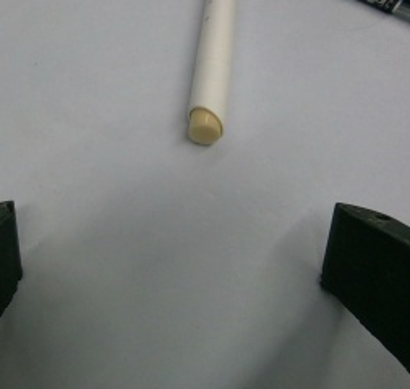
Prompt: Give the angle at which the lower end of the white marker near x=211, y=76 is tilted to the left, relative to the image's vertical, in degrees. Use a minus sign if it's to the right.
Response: 8

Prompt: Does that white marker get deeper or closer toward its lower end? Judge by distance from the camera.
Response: Closer.

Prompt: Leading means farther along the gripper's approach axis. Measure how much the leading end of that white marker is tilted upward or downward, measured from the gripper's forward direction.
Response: 45 degrees up.

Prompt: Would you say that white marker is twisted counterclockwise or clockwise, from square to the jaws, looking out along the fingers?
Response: CW.

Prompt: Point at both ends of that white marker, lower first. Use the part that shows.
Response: x=201, y=144 and x=222, y=0

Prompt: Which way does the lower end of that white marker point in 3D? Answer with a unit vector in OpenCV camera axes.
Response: [-0.11, 0.87, -0.48]

